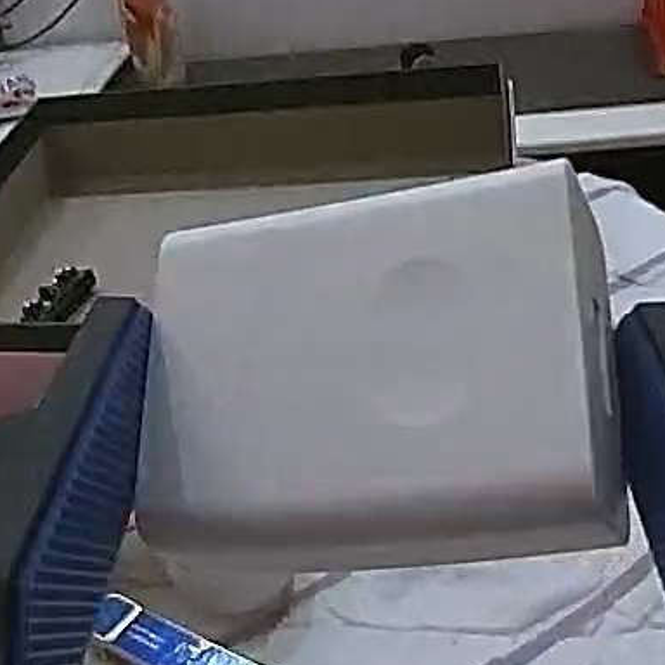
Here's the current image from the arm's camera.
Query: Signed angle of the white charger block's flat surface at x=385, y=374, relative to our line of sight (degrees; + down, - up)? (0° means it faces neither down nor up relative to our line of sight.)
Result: -21
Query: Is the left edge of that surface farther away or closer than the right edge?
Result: farther away
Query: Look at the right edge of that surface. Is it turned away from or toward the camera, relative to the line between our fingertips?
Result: toward
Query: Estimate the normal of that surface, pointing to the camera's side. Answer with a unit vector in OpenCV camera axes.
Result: (-0.25, -0.38, -0.89)
